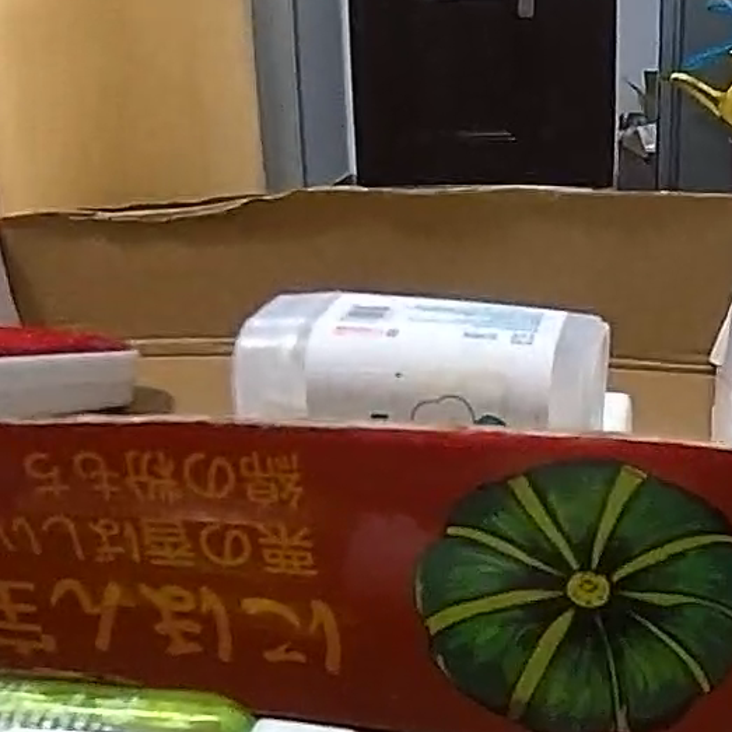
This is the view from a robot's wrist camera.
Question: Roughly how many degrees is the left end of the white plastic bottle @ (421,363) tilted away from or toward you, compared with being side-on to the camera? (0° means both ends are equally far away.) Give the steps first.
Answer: Ends: left (233,351); right (609,381)
Axis, right to left (right, down, forward): [-0.95, -0.08, 0.29]
Result: 14° away from me.

